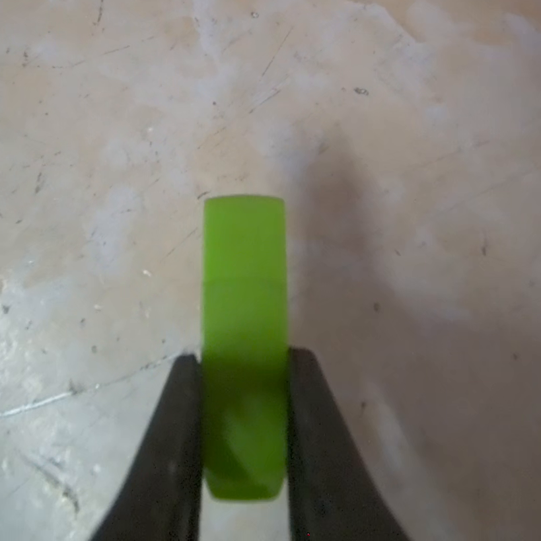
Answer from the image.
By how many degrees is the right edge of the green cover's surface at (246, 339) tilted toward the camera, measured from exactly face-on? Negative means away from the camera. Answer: -1
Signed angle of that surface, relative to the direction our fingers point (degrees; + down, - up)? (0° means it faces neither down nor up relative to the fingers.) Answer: -40
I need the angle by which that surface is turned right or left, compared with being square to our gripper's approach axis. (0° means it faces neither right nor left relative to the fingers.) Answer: 1° right
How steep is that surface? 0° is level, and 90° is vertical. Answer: 6°
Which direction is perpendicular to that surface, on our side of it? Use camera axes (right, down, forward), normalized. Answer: [0.07, 0.03, -1.00]
